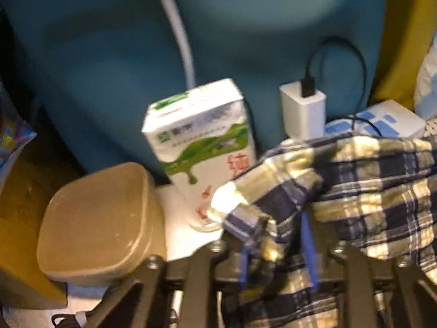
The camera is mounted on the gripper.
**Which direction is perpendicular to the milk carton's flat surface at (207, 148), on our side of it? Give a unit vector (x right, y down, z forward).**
(0.16, 0.62, -0.76)

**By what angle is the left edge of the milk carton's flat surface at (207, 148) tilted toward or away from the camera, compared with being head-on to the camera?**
8 degrees toward

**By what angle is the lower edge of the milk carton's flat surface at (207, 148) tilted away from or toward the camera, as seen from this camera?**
35 degrees away

